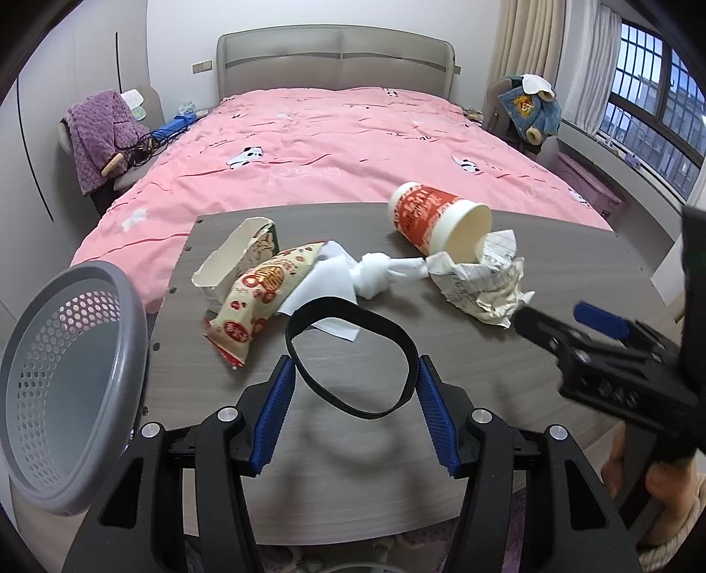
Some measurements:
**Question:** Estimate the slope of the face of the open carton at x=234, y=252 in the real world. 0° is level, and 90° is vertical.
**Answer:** 1 degree.

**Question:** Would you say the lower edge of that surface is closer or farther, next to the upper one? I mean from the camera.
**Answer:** Closer.

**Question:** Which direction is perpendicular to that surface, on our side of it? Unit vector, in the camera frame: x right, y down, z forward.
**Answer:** (0.07, -0.65, -0.76)

